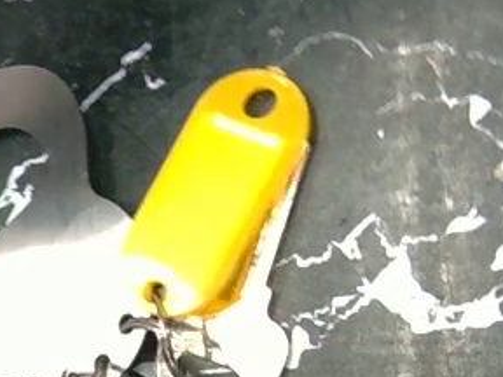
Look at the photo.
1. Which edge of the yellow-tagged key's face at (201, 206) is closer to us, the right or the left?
the right edge
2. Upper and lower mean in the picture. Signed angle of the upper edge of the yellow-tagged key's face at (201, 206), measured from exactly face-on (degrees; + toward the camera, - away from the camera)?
-13
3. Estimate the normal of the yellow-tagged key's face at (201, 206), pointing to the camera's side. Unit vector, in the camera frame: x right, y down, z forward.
(-0.34, -0.23, -0.91)
